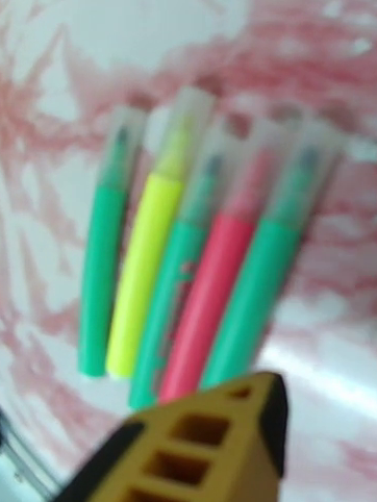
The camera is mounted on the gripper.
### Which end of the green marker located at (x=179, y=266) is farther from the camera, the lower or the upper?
lower

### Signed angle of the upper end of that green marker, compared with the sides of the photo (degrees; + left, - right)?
-18

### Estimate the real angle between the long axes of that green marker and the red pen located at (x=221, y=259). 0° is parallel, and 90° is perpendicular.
1°

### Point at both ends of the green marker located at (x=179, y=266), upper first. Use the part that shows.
(x=232, y=120) and (x=140, y=411)

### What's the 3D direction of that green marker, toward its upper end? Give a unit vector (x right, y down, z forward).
x=0.33, y=-0.91, z=-0.26

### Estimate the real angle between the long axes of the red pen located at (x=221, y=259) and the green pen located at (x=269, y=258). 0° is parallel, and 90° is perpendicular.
1°

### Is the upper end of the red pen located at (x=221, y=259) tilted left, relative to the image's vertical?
nope

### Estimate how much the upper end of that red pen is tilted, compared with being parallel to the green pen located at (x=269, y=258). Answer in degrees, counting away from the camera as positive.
0

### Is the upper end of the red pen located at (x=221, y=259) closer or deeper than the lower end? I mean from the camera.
closer

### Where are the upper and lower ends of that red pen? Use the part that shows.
(x=280, y=110) and (x=173, y=407)

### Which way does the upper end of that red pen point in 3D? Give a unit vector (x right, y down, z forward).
x=0.33, y=-0.90, z=-0.28

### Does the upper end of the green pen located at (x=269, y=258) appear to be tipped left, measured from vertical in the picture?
nope

